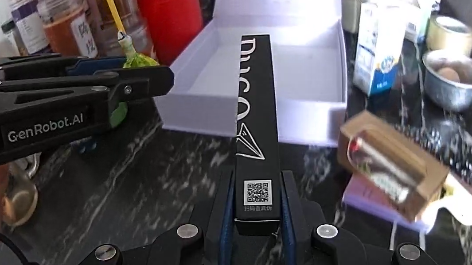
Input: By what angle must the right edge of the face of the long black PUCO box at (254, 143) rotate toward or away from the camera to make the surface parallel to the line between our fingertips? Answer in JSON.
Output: {"turn": "away", "degrees": 4}
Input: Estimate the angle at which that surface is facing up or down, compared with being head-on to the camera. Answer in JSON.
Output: {"direction": "up", "degrees": 33}
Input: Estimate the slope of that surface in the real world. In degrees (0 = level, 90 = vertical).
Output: 10°
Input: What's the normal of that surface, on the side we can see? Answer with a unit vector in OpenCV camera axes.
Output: x=-0.13, y=-0.57, z=-0.81
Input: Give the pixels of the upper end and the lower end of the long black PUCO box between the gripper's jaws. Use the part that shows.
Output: (254, 34) and (260, 234)
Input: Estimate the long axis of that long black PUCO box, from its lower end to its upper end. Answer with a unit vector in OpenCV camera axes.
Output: x=0.03, y=-0.82, z=0.57
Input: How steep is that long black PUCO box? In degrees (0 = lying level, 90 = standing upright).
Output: 10°
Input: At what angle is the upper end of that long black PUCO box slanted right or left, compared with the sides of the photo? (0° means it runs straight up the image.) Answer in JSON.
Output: {"direction": "left", "degrees": 1}
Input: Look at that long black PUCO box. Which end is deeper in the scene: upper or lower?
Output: upper
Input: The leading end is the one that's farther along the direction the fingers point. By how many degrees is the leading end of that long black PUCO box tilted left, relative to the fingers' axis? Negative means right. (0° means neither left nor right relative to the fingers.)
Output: 1
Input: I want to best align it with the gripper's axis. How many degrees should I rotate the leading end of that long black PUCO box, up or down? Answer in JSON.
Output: {"turn": "down", "degrees": 35}
